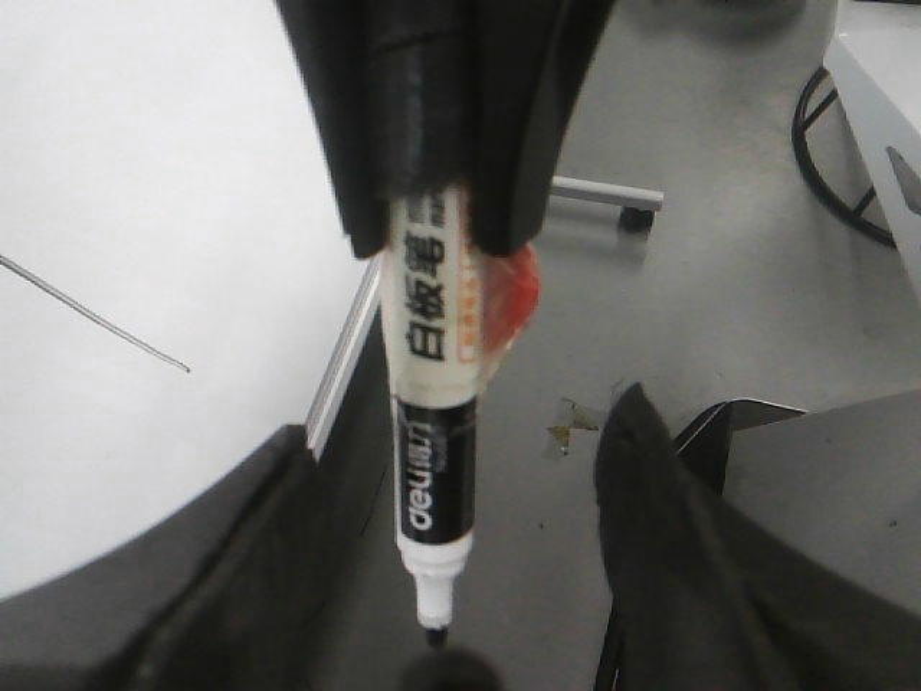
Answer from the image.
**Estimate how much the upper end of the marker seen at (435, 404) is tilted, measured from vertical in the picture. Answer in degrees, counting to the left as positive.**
0

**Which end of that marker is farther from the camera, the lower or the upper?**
lower

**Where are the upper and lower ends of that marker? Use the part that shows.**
(434, 184) and (435, 644)

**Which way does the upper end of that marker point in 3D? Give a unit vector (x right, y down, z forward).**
x=0.01, y=-0.91, z=-0.42

